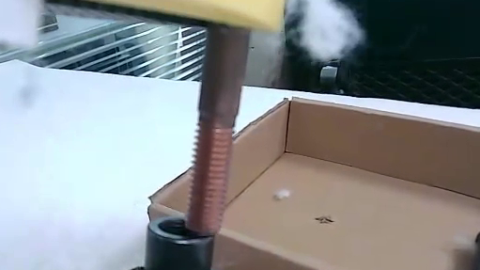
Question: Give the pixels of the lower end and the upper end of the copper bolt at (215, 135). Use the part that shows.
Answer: (204, 235) and (227, 26)

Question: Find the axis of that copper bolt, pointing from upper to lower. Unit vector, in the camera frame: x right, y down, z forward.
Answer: (-0.12, 0.98, 0.16)

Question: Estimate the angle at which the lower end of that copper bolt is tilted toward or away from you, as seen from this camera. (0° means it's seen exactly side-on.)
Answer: 10 degrees away

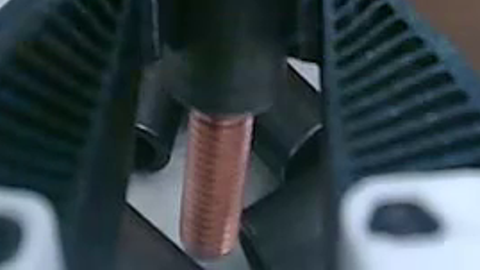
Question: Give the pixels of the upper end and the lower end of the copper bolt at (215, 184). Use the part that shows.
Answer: (223, 113) and (207, 260)

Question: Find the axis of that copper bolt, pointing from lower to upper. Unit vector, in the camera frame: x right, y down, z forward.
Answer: (0.09, -0.68, -0.73)

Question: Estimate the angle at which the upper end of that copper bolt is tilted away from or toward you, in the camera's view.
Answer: 50 degrees toward

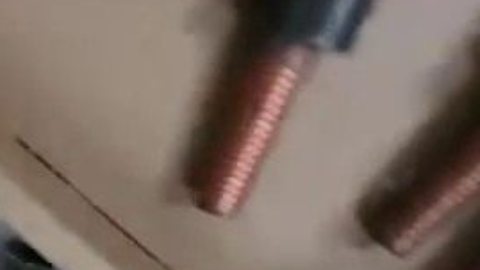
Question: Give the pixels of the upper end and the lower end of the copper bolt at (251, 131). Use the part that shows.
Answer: (290, 41) and (214, 214)

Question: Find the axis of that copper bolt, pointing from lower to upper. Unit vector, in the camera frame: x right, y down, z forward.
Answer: (0.36, -0.93, -0.03)

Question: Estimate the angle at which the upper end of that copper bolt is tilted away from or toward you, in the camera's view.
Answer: 1 degree toward

